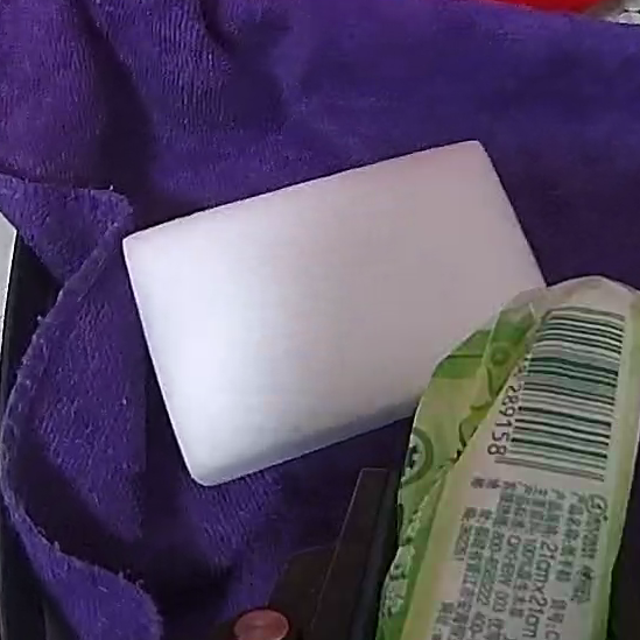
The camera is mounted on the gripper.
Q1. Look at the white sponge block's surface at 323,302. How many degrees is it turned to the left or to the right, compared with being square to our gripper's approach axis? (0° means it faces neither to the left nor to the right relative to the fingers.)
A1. 18° right.

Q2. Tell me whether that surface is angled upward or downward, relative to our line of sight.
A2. Up.

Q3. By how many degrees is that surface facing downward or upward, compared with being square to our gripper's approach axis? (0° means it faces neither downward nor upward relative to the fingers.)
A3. 32° up.

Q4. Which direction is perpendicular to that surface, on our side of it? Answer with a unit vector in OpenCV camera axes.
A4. (0.07, -0.26, -0.96)

